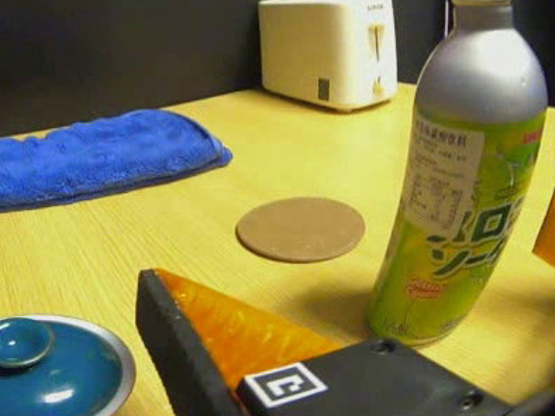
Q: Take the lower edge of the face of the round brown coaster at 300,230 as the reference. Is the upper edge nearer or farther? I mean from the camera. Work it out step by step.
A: Normal (right, down, forward): x=0.04, y=-0.88, z=-0.47
Result: farther
